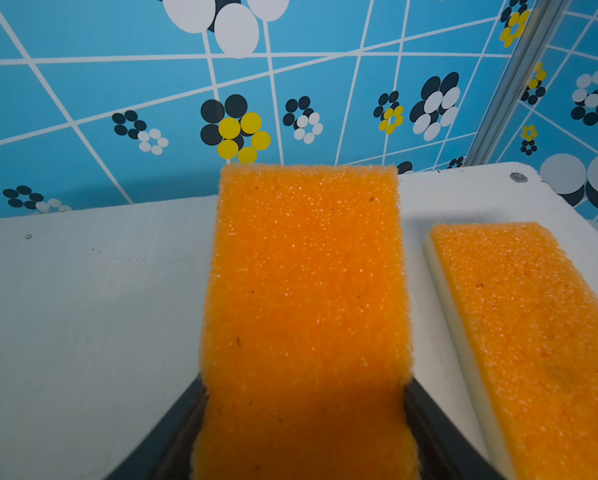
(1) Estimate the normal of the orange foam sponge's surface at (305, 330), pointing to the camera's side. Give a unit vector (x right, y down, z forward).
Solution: (0.00, -0.30, -0.95)
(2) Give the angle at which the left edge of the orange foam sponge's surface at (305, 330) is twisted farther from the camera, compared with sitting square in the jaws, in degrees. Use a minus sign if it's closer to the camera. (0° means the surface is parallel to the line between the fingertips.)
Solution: 0
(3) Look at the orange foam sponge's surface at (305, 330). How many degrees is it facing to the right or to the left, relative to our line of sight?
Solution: 1° to the right.
